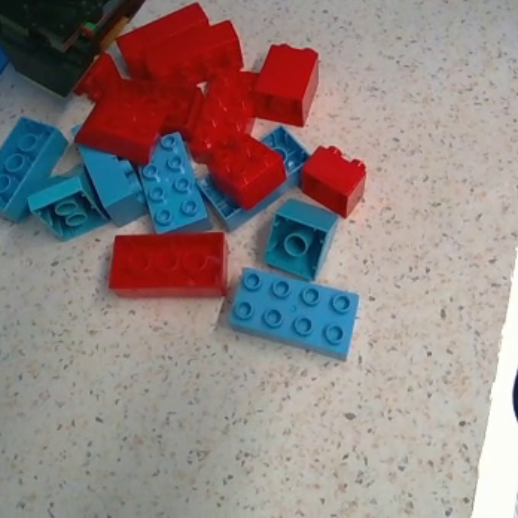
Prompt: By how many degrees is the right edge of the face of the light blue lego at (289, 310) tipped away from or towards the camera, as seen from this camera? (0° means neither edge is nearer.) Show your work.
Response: Normal (right, down, forward): [-0.10, -0.32, -0.94]
Result: 3° towards.

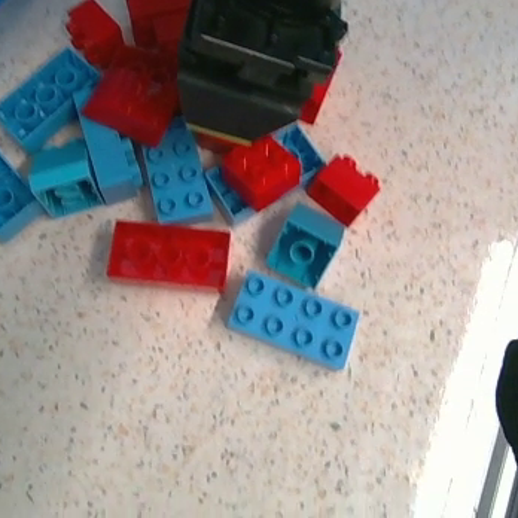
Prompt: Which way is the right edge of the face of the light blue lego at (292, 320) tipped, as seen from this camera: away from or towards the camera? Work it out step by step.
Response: Normal (right, down, forward): [0.09, -0.23, -0.97]
Result: Away.

